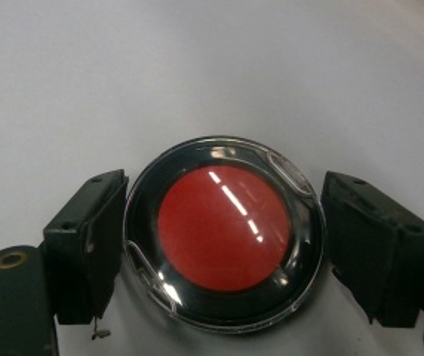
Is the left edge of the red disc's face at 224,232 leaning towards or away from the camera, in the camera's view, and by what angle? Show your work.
Normal (right, down, forward): x=0.06, y=-0.46, z=-0.89
Result: 6 deg towards
